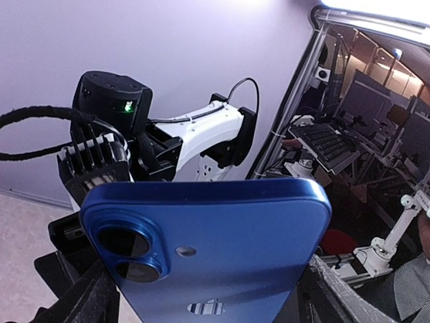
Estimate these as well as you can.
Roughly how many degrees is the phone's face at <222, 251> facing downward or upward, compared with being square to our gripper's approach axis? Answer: down by 4 deg
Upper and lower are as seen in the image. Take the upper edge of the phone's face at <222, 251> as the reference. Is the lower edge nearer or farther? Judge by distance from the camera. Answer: farther
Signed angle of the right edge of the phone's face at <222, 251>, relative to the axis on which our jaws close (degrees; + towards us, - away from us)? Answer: -1
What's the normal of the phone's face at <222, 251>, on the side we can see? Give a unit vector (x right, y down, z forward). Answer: (0.07, 0.58, -0.81)
